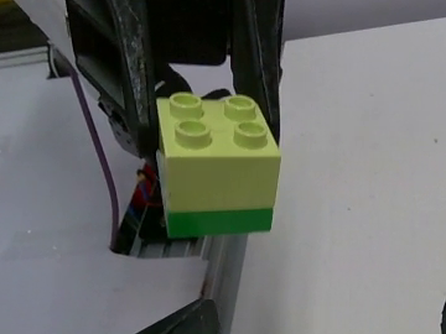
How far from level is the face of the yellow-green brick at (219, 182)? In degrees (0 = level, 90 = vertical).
82 degrees
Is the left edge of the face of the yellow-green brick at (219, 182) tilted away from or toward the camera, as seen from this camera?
Toward the camera
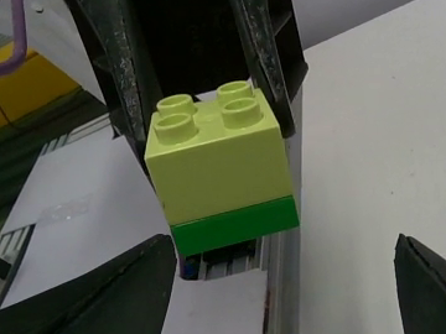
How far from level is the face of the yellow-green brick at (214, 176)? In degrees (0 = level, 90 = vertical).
76 degrees
